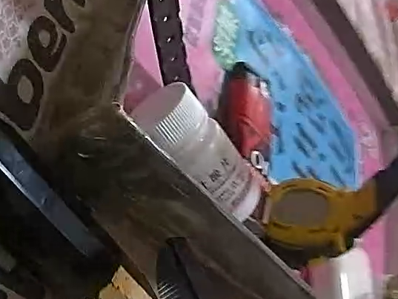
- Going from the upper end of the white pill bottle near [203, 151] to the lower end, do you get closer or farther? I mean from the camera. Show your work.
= Ends: lower [256, 209]; upper [149, 94]
Axis, upper to lower (right, down, forward): x=0.62, y=0.65, z=0.44
Result: Farther
